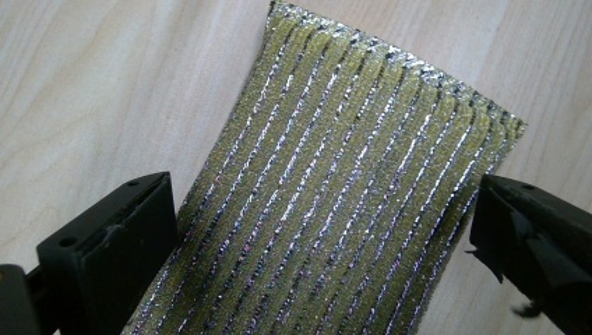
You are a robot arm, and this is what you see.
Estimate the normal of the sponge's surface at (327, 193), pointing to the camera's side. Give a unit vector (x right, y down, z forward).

[-0.05, -0.07, -1.00]

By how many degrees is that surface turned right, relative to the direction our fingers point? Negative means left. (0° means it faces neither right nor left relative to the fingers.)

-3

